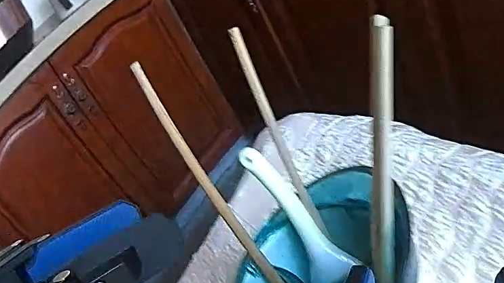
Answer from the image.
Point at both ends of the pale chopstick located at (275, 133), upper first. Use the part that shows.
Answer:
(232, 27) and (324, 237)
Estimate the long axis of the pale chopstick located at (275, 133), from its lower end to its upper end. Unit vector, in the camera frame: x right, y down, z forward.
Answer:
x=-0.42, y=-0.89, z=-0.16
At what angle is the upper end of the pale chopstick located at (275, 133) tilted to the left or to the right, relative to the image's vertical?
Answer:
24° left
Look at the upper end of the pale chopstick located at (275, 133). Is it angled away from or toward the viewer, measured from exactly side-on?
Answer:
toward
